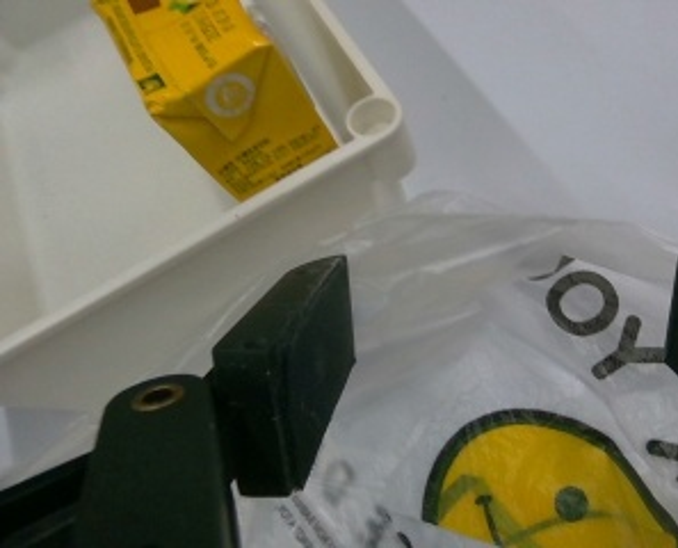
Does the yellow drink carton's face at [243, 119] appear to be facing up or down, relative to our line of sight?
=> Down
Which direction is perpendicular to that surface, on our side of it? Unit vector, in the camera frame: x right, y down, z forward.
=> (0.41, 0.72, -0.56)
